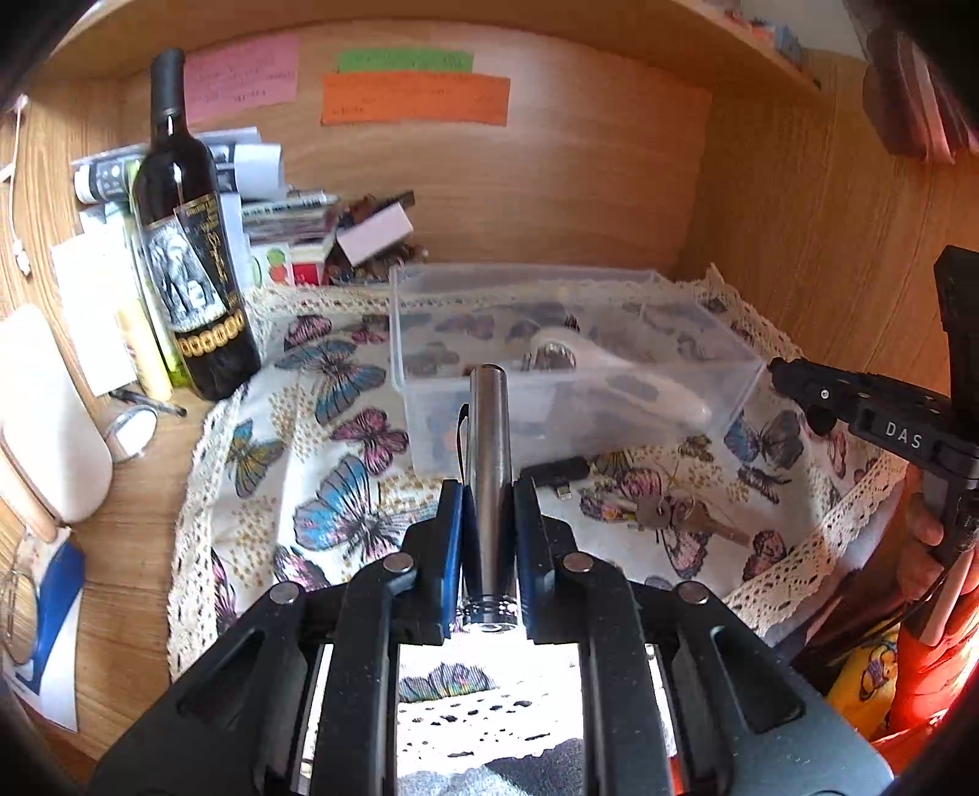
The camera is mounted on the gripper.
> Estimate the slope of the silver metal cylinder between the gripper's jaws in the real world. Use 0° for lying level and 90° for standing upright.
2 deg.
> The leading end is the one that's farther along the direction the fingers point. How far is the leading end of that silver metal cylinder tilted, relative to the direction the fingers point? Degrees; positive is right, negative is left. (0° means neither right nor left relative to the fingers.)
0
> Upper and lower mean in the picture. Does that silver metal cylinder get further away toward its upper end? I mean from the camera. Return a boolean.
True
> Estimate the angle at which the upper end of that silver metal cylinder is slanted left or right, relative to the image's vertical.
0 deg.
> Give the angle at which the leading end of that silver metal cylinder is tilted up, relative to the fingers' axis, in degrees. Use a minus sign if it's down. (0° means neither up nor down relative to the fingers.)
26
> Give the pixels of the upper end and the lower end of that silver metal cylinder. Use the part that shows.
(x=487, y=364) and (x=489, y=630)
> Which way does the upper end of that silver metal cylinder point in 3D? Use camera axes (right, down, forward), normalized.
[-0.01, -0.67, 0.74]
